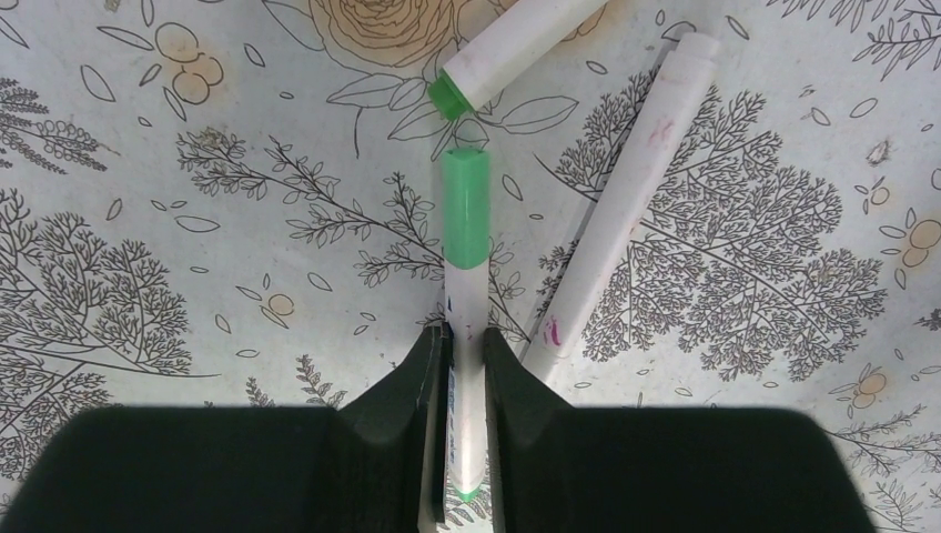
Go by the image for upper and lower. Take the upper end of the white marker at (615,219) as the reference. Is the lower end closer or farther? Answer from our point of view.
Farther
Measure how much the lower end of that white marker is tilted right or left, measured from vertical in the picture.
Left by 27 deg
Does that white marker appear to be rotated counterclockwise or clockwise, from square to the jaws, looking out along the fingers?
Clockwise
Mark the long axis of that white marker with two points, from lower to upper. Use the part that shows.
(536,377) and (707,35)
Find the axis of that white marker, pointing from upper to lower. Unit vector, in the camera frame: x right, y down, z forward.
x=-0.33, y=0.86, z=0.39
